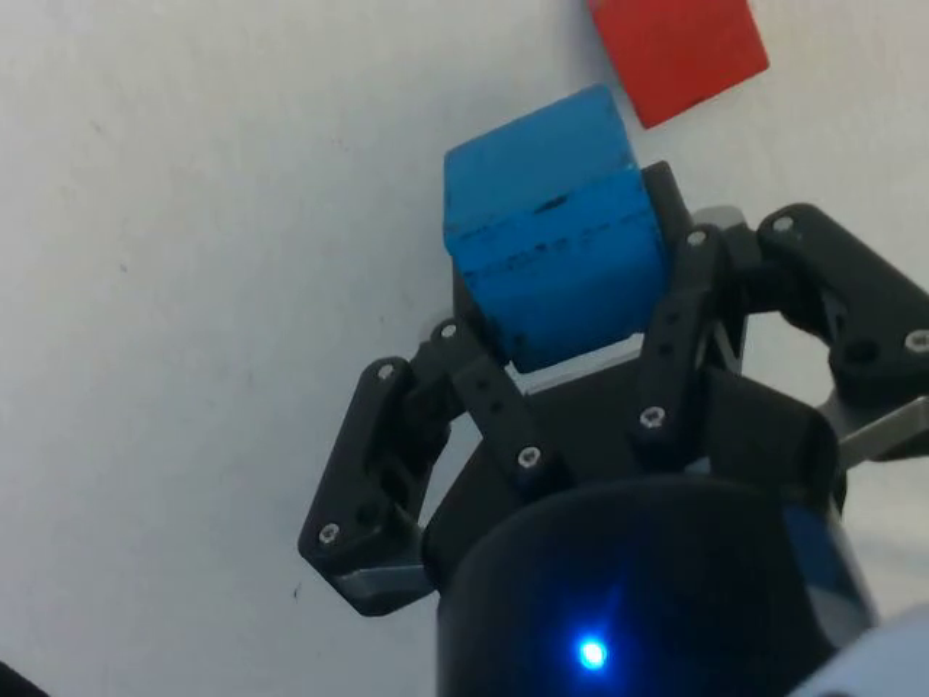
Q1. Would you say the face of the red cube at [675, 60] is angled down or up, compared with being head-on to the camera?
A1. Down

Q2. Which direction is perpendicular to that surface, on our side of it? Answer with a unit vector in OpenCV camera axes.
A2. [-0.02, 0.64, -0.77]

